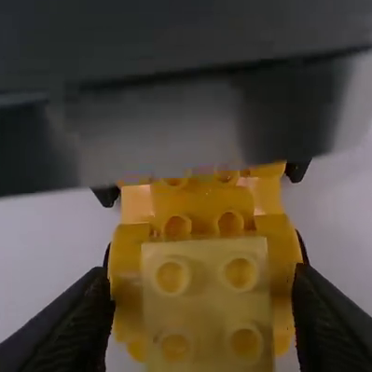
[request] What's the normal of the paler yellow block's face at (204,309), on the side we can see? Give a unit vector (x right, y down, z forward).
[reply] x=-0.03, y=-0.10, z=-0.99
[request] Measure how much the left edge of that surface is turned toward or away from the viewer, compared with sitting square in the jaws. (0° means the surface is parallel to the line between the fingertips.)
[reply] Toward the viewer by 1 deg
